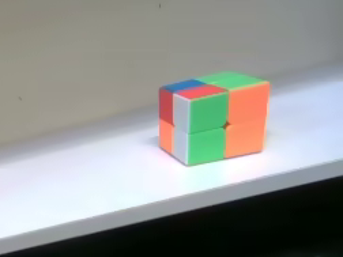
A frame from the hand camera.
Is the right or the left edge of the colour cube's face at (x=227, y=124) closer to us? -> the left edge
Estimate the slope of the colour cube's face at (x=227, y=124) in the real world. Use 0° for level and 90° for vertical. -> 88 deg
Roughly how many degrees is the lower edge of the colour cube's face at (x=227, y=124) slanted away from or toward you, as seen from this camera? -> away from me by 22 deg
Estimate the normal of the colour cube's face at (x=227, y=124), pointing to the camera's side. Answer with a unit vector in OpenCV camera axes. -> [0.35, 0.34, -0.87]
